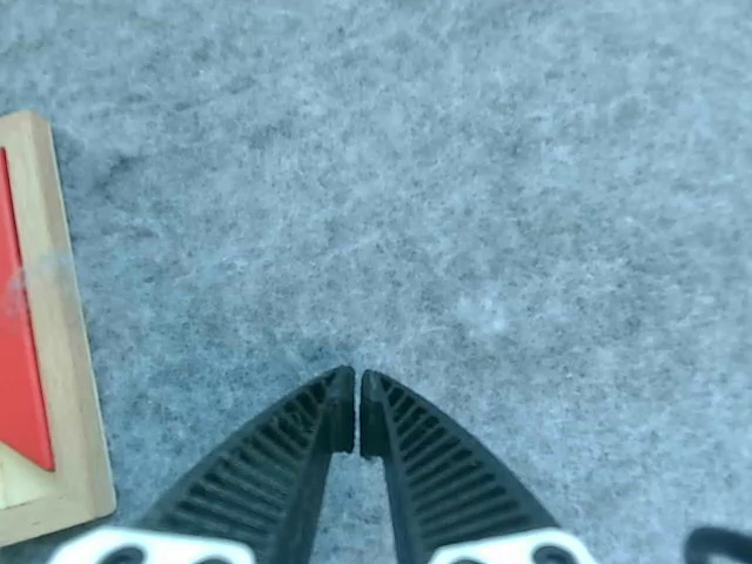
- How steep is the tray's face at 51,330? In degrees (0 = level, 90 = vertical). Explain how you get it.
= Normal (right, down, forward): (-0.03, -0.23, -0.97)
Up: (-0.15, -0.19, -0.97)
Result: 7°.
